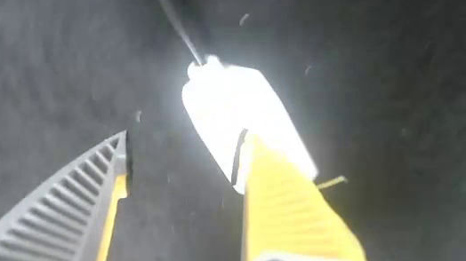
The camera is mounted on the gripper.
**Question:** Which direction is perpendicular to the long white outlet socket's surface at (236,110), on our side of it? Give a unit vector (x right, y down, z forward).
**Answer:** x=0.18, y=0.57, z=-0.80

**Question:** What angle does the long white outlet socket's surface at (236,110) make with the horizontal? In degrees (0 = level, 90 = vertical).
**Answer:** 0 deg

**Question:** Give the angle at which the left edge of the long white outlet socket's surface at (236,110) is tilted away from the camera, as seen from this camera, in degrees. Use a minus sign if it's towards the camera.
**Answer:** -13

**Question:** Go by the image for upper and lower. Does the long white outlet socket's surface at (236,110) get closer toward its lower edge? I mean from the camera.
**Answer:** nope

